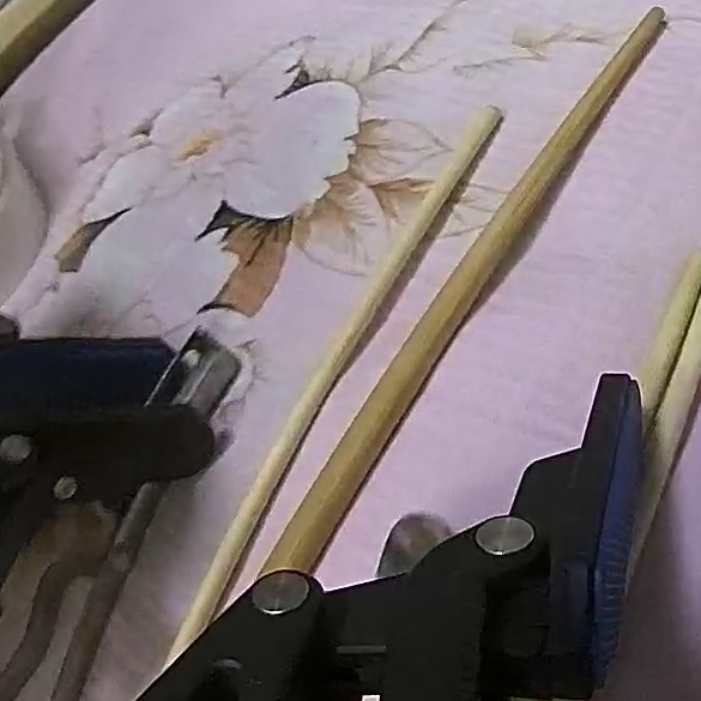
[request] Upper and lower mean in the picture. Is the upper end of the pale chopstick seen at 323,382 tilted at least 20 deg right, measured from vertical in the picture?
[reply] Yes
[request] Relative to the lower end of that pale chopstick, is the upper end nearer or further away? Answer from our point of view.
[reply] Further away
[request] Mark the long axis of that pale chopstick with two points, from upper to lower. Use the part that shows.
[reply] 499,110 and 178,664
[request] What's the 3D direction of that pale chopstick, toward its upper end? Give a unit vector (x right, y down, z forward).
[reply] x=0.52, y=-0.82, z=0.24
